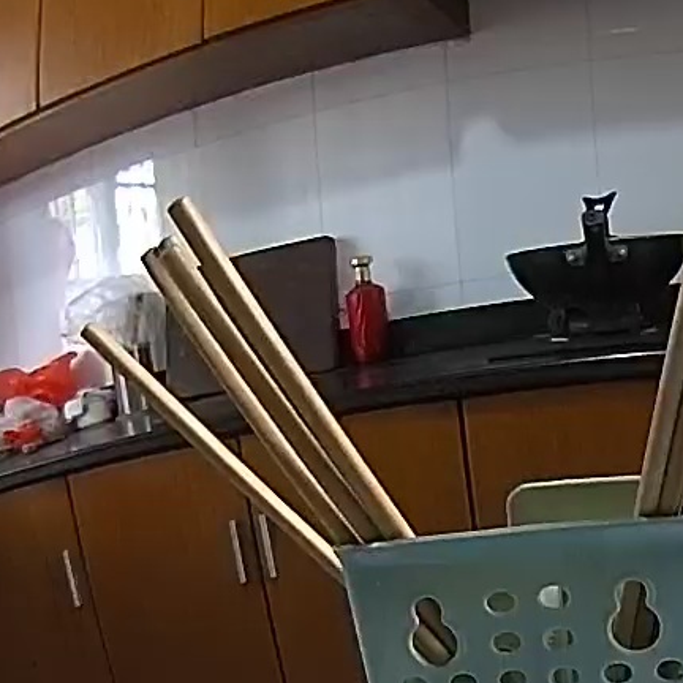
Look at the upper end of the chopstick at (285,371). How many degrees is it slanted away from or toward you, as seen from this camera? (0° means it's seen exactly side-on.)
10 degrees toward
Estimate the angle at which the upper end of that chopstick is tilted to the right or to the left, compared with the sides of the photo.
34 degrees left
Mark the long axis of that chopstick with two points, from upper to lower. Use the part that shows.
(175,199) and (402,542)
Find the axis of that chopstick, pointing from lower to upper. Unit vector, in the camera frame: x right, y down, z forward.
(-0.54, -0.82, -0.18)
